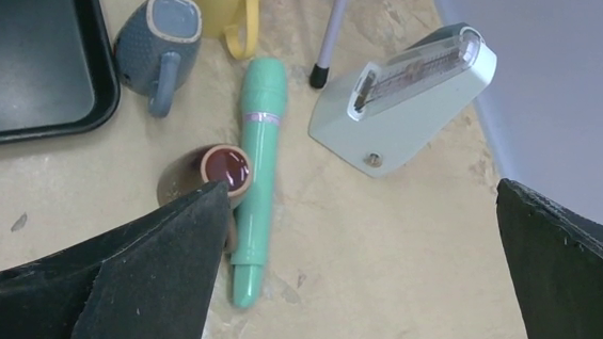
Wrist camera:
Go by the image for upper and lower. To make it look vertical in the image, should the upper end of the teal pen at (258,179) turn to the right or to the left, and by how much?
Turn it left by 4 degrees
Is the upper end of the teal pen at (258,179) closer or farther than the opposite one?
Farther
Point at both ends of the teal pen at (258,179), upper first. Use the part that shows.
(267,57) and (249,307)
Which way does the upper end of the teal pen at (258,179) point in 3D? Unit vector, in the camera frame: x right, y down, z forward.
[0.04, -0.98, 0.21]
